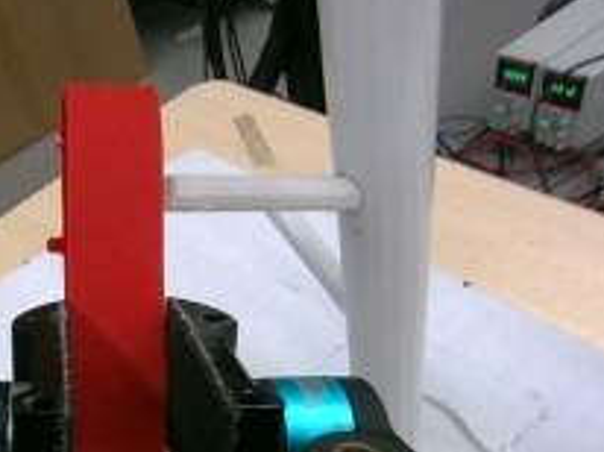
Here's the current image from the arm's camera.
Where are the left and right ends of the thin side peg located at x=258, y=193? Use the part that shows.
x=164, y=194 and x=360, y=193
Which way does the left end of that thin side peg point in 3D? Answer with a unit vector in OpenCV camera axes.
(-0.84, -0.01, -0.55)
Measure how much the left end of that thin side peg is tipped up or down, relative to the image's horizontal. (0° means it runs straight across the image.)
0 deg
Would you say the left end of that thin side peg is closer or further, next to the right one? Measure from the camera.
Closer
